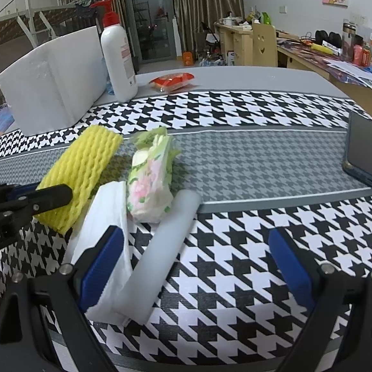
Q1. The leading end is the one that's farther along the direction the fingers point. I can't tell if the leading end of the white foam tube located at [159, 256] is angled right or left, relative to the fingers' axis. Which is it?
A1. right

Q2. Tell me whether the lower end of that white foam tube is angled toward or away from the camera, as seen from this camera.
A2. toward the camera

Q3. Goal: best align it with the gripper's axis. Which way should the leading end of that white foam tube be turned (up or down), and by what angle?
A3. turn it down by 37 deg

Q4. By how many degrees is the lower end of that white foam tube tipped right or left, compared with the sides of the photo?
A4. left by 27 deg

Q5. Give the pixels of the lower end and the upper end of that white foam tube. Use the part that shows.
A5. [127, 320] and [192, 189]

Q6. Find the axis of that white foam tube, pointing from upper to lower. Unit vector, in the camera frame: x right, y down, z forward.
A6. [-0.40, 0.76, -0.51]

